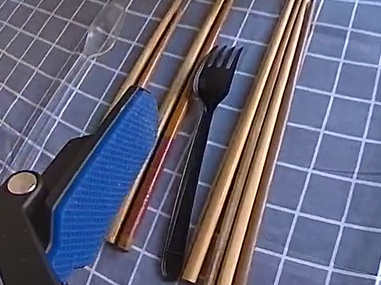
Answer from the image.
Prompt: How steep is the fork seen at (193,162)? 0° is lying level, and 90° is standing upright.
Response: 4 degrees

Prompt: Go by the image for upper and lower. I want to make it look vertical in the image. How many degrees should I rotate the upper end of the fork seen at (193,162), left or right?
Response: Turn it 13 degrees left

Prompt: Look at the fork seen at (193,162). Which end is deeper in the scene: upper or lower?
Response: The upper end

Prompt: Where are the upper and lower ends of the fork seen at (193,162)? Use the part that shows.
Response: (224,42) and (168,280)

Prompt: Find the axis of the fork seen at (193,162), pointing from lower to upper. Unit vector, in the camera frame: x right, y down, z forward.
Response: x=0.25, y=-0.93, z=0.28

